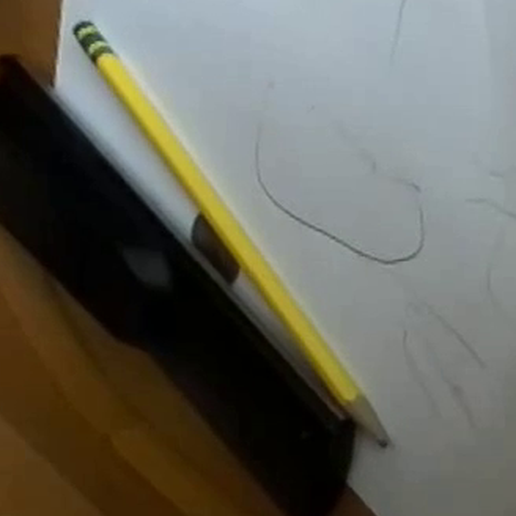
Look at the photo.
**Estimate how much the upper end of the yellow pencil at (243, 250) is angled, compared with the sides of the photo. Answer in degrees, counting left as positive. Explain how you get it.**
Ends: upper (78, 24); lower (385, 444)
Result: 36

